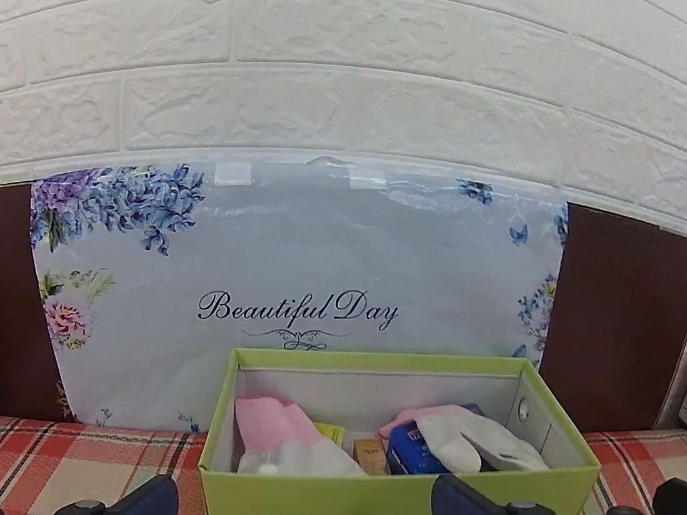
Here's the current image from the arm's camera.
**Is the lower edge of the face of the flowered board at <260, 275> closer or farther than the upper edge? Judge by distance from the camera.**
farther

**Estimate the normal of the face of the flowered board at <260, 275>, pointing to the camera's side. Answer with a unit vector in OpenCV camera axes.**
x=0.08, y=0.25, z=-0.96

